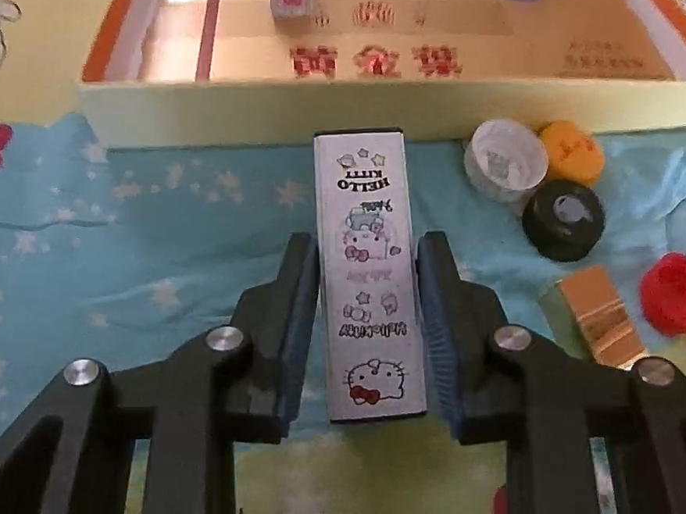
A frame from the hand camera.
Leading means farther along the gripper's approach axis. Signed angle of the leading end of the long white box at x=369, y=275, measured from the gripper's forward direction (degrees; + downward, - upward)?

-45

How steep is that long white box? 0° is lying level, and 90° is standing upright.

11°

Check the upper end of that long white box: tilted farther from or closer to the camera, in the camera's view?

farther

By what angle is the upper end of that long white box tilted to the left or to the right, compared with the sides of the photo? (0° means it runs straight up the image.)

left by 4°

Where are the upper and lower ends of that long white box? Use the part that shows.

x=360, y=129 and x=379, y=420

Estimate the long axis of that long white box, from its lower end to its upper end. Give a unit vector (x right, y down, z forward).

[-0.04, -0.97, 0.23]

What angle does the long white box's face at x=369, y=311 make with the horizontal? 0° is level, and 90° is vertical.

10°

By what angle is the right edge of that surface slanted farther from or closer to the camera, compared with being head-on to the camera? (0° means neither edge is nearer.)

farther by 8°

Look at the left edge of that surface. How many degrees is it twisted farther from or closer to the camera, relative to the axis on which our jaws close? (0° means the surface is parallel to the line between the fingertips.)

closer by 7°

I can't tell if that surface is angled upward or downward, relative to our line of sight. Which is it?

up

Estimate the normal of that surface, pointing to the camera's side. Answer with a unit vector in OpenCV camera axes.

[0.08, -0.26, -0.96]

